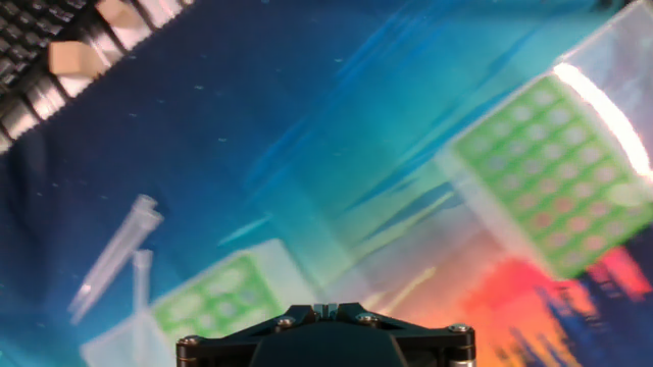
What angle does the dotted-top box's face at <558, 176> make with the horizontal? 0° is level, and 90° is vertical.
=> 3°
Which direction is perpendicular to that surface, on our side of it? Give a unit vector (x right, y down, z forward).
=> [-0.13, 0.02, -0.99]
